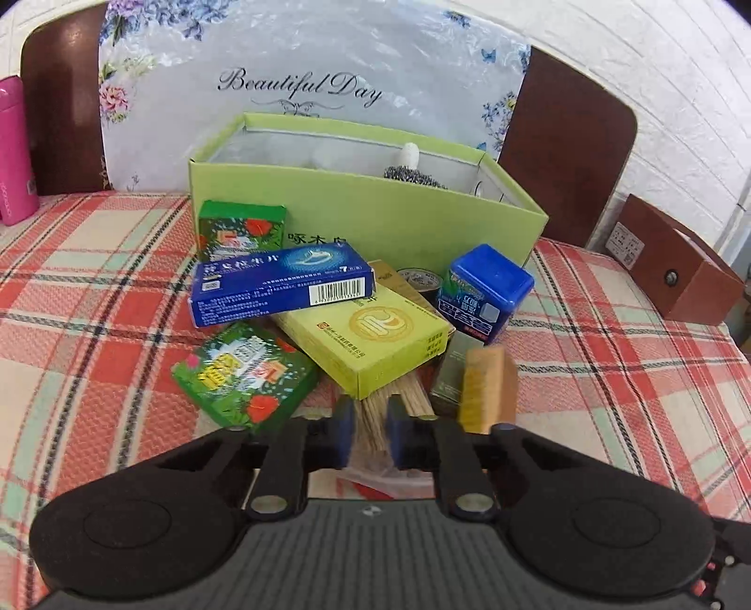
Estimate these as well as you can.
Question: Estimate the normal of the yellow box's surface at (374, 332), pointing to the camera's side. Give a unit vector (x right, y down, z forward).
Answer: x=0.06, y=-0.81, z=-0.58

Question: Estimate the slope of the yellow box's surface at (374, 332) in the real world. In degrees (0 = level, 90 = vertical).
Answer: 12 degrees

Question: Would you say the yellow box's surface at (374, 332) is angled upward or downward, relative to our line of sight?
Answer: upward

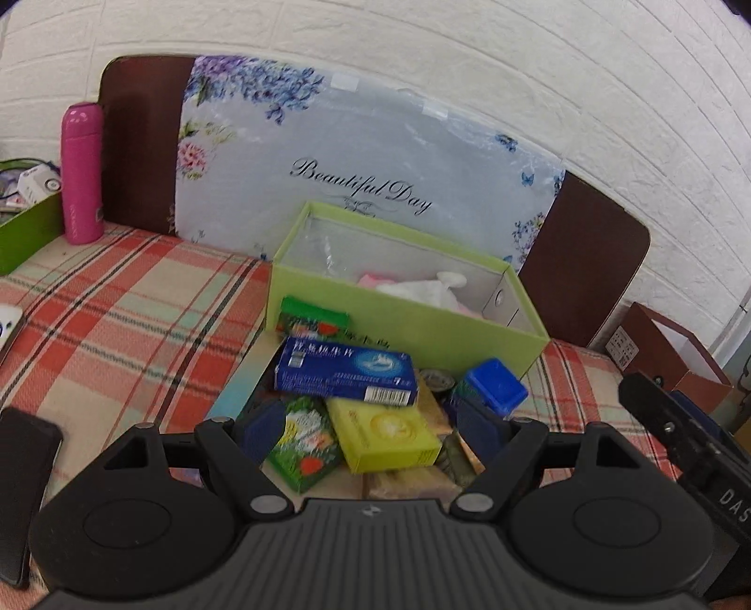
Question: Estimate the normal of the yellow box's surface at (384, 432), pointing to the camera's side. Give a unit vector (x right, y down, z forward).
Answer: x=0.28, y=-0.86, z=-0.43

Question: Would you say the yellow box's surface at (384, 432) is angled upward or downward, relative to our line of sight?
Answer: upward

